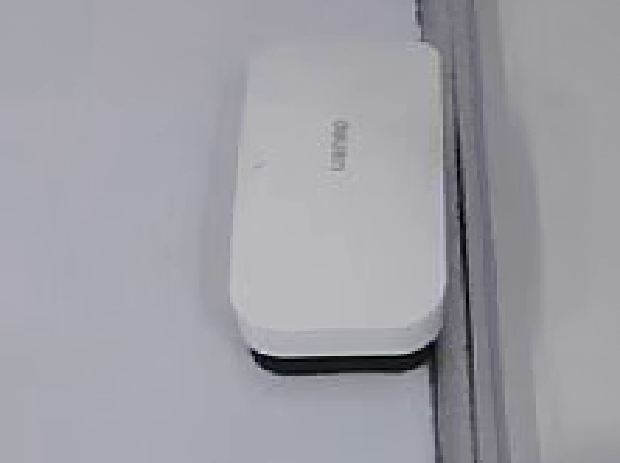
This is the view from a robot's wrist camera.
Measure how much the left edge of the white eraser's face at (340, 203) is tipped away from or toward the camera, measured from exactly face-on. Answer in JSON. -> {"direction": "away", "degrees": 6}
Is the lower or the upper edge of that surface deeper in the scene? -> The upper edge.
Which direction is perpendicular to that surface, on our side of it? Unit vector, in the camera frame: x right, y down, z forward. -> (-0.09, -0.71, -0.70)
